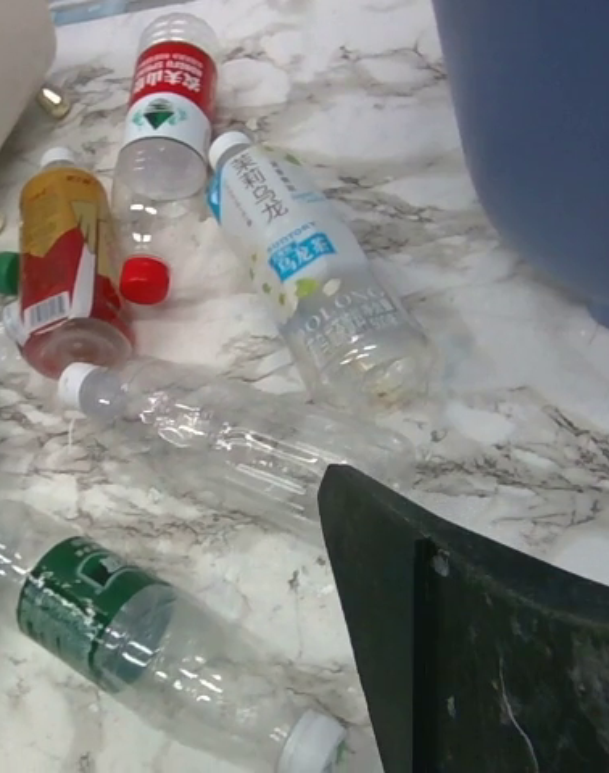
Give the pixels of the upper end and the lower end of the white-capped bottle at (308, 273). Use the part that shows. (219, 136) and (396, 408)
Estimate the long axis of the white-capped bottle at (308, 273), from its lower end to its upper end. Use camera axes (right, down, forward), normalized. x=-0.43, y=-0.78, z=0.46
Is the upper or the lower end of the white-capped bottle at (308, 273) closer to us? the lower end
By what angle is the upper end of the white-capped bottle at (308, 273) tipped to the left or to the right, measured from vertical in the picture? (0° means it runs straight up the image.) 33 degrees to the left
